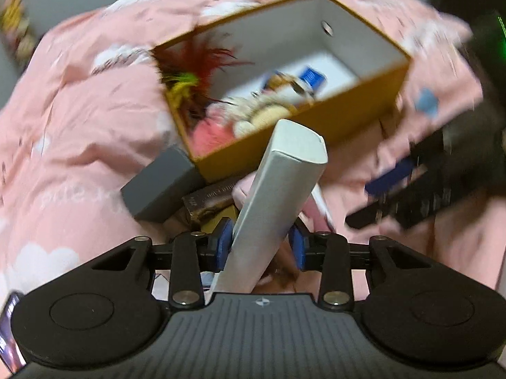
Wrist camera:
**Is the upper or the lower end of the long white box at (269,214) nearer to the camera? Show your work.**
Ends: upper (311,129); lower (225,297)
Axis, lower to upper (right, down, forward): x=0.34, y=-0.79, z=-0.51
Result: Upper.

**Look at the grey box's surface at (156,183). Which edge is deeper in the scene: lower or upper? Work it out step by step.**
Normal (right, down, forward): x=-0.06, y=-0.19, z=-0.98
Result: Upper.

